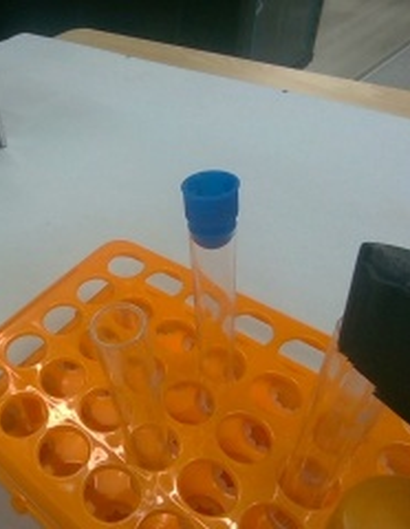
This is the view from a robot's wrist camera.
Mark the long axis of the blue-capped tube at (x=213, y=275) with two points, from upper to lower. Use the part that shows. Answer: (x=210, y=170) and (x=216, y=382)
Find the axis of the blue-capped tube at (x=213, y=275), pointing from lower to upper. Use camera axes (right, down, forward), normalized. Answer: [-0.03, -0.71, -0.70]
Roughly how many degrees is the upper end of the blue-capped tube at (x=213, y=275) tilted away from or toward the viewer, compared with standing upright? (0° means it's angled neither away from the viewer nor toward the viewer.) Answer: Toward the viewer by 2°.
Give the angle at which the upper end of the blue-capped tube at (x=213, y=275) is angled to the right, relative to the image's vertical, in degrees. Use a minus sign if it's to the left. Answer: -2
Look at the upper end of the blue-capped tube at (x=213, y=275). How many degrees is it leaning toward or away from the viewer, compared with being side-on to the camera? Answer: Toward the viewer by 48°.
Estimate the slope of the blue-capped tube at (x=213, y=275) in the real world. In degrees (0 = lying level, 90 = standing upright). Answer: 84°.
